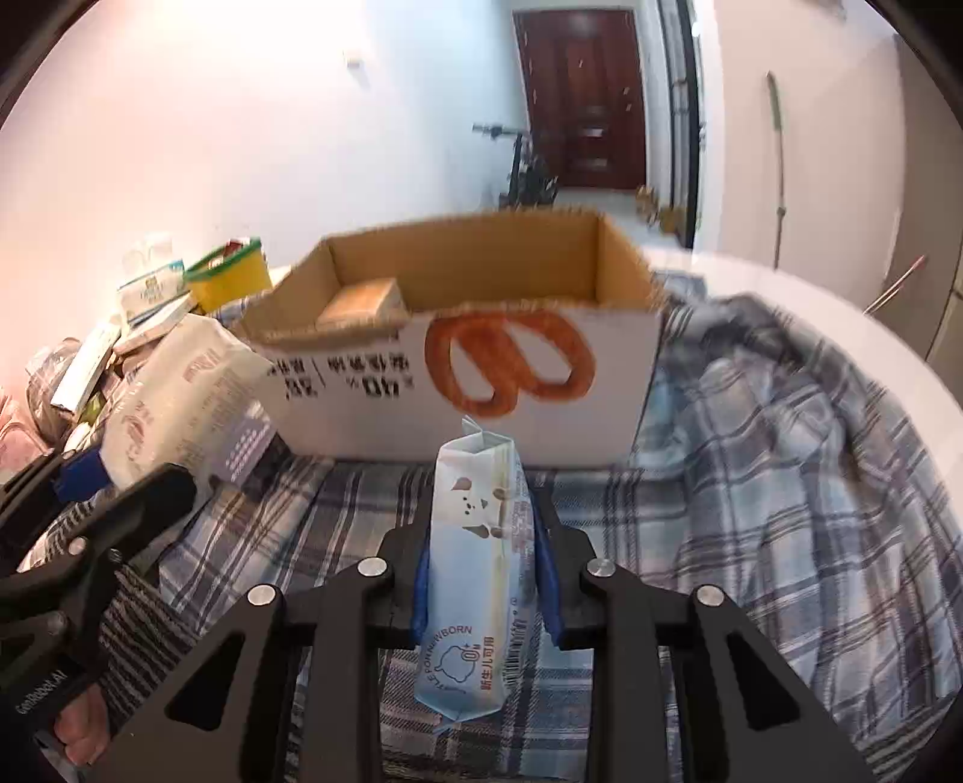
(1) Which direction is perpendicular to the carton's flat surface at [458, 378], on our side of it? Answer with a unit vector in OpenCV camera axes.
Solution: x=-0.16, y=0.64, z=-0.75
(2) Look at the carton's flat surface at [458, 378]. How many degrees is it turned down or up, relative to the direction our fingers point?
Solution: down by 28°
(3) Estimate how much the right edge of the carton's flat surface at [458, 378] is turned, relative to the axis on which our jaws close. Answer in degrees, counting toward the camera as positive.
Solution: 9
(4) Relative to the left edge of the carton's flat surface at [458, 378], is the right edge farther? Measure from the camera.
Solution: no
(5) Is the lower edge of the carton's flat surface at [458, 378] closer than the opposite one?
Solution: no
